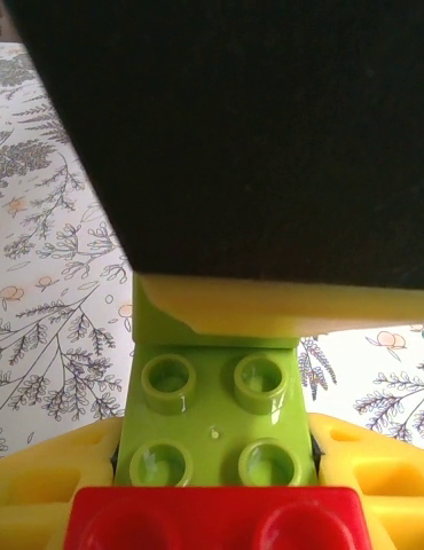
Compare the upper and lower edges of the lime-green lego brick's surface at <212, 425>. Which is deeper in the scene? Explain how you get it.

Normal (right, down, forward): [-0.01, -0.72, -0.70]
Result: Upper.

